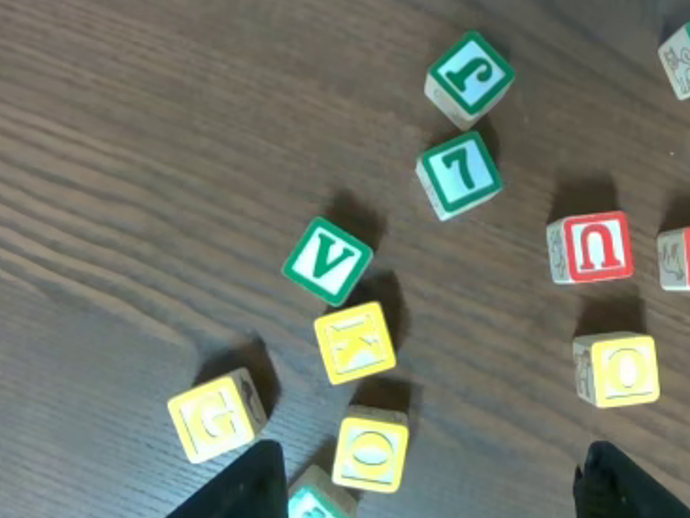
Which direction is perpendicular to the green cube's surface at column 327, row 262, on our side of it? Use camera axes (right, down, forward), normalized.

x=-0.07, y=-0.06, z=-1.00

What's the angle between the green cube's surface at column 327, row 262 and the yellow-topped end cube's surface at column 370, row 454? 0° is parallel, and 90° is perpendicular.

0 degrees

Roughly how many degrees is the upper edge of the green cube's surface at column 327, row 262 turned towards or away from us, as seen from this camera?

3 degrees away

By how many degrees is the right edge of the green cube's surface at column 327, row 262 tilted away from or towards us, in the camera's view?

5 degrees towards

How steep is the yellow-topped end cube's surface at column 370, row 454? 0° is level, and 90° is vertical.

1 degree

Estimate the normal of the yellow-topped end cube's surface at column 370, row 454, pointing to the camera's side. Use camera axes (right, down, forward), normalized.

x=-0.06, y=-0.07, z=-1.00

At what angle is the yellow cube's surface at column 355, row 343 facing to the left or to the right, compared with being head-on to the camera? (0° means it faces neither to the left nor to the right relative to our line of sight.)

3 degrees left

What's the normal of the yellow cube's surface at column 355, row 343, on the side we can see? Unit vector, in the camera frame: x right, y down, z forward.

x=-0.07, y=-0.05, z=-1.00

